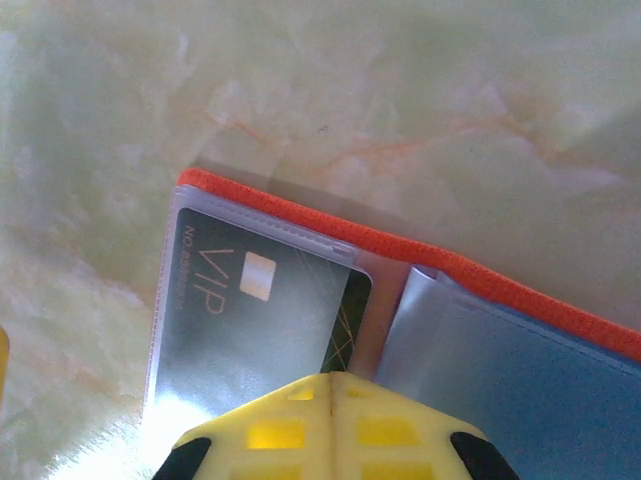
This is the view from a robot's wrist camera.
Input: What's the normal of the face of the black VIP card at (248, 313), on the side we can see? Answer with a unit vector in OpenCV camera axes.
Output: [-0.41, 0.20, -0.89]
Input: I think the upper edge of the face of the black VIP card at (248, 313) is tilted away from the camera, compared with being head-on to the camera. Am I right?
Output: no
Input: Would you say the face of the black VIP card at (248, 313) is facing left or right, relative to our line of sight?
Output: left
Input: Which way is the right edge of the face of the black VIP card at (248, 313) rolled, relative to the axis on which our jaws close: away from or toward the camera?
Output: toward the camera
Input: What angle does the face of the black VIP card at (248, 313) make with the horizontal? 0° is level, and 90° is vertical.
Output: 1°
